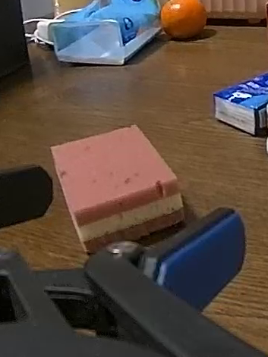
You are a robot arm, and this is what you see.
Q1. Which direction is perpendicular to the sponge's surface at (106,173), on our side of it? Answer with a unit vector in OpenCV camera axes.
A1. (-0.19, -0.87, -0.46)

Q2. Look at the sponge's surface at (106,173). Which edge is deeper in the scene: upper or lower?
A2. the upper edge

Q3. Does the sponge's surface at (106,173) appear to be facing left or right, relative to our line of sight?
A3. left

